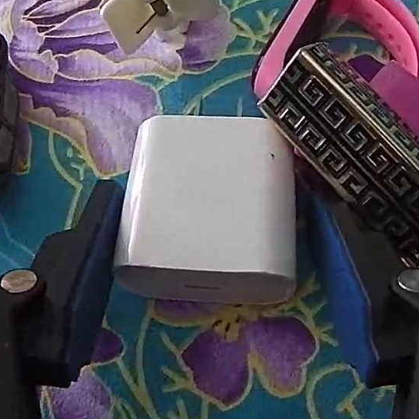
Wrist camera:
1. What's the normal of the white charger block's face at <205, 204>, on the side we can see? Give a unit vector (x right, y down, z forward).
x=-0.08, y=-0.44, z=-0.90
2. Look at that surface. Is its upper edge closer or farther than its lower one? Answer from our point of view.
Farther.
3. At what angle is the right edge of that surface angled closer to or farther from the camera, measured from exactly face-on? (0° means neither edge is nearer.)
Closer to the camera by 6 deg.
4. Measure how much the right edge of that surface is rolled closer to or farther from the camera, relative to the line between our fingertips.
Closer to the camera by 5 deg.
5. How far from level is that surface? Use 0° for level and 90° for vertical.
6 deg.
